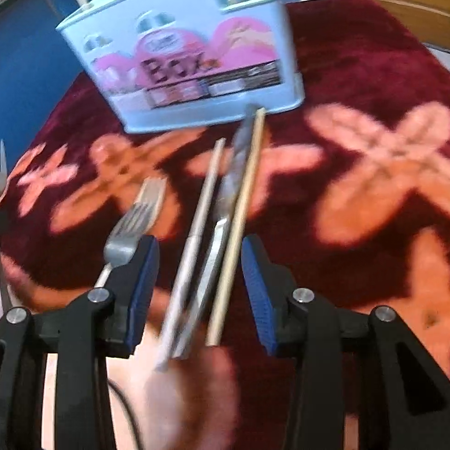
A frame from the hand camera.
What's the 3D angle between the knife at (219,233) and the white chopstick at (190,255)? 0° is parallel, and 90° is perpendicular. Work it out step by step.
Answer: Ends: upper (251,104); lower (181,360)
Axis, lower to upper (right, down, forward): (0.22, -0.87, 0.45)
Other ends: upper (221,138); lower (157,370)
Other axis, lower to upper: (0.19, -0.87, 0.45)
Result: 2°.
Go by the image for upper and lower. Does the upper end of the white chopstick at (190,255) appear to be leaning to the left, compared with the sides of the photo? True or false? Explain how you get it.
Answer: Ends: upper (221,138); lower (157,370)
Result: False.
